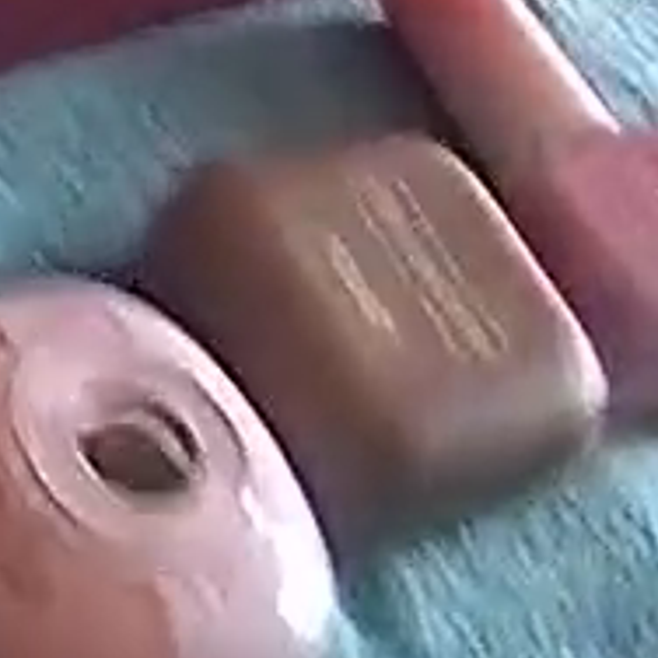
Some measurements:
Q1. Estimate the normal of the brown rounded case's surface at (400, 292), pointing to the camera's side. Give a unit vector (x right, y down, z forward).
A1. [0.46, -0.62, -0.63]

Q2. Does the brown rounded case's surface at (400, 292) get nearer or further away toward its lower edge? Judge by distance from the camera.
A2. nearer

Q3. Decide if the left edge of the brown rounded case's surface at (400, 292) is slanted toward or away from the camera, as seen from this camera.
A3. toward

